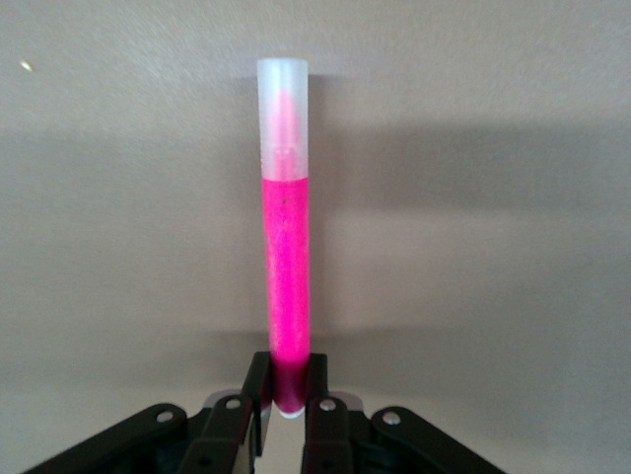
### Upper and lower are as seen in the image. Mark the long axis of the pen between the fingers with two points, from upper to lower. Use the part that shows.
282,58 and 291,417

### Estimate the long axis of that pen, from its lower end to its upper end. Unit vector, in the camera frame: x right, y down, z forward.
[0.00, -0.95, -0.30]

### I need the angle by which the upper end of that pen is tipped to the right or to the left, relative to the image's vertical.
1 deg to the left

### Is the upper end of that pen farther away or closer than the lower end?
closer

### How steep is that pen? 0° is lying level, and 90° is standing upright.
0 deg

